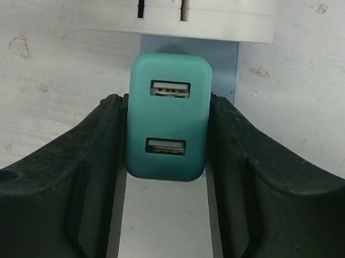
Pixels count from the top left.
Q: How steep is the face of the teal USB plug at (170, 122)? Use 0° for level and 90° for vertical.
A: 3 degrees.
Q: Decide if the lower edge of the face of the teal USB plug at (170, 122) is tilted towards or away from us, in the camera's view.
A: Away from us.
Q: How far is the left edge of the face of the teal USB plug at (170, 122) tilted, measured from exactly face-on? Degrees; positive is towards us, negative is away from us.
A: 0
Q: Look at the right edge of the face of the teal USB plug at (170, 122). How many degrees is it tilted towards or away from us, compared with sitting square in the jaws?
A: 0 degrees.
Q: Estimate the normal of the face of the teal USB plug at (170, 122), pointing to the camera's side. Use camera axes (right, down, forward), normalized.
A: x=0.00, y=0.19, z=-0.98
